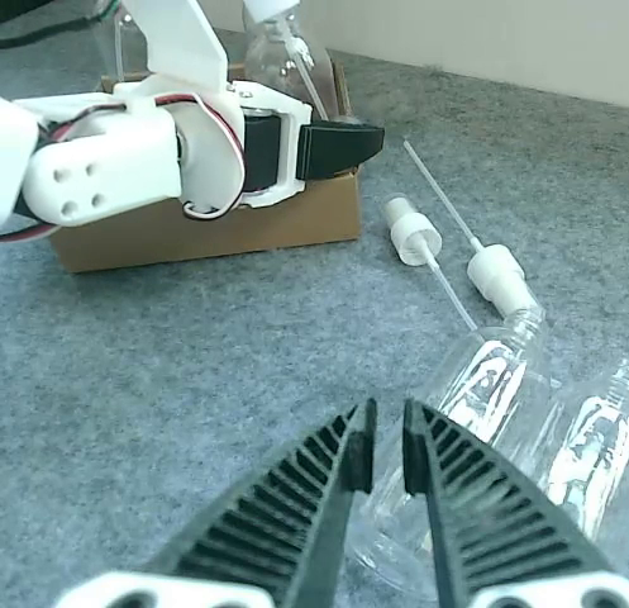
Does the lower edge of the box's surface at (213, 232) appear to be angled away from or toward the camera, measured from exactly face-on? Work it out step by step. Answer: Normal (right, down, forward): [0.06, 0.72, -0.69]
Result: away from the camera
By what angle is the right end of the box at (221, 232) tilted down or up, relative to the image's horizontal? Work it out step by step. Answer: Ends: right (363, 214); left (54, 254)
Result: up by 7 degrees
